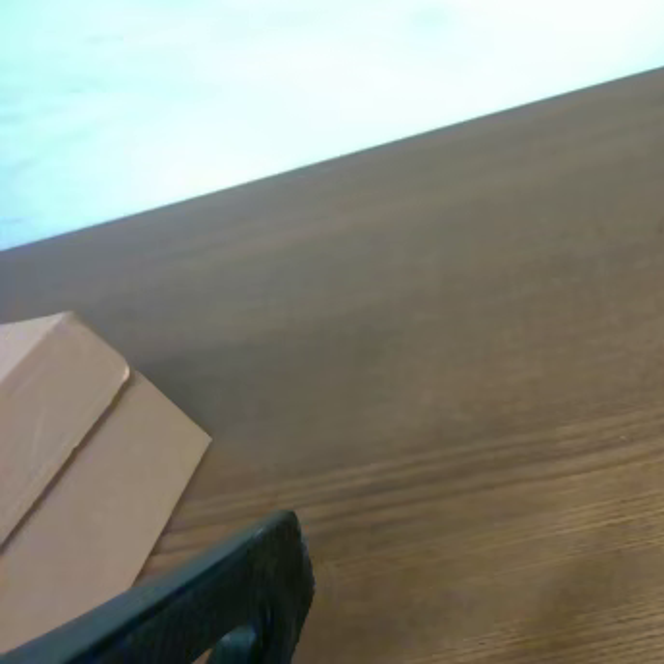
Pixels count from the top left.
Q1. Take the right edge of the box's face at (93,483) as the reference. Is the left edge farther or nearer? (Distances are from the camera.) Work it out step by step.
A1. Normal (right, down, forward): [0.87, -0.12, -0.48]
Result: nearer

